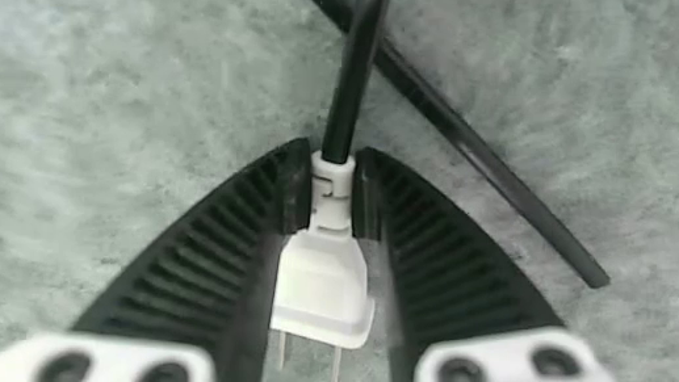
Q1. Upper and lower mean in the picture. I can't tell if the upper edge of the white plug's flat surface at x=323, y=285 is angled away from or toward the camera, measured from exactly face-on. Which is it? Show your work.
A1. Normal (right, down, forward): [-0.11, 0.44, -0.89]
Result: Toward the camera.

